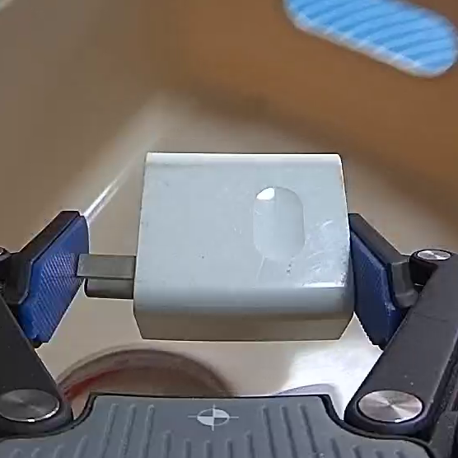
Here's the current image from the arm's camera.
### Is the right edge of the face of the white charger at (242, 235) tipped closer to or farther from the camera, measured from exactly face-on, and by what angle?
0 degrees.

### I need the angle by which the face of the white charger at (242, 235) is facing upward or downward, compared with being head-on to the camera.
28 degrees upward.

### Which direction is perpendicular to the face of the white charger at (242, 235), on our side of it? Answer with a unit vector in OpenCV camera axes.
[-0.01, -0.48, -0.88]

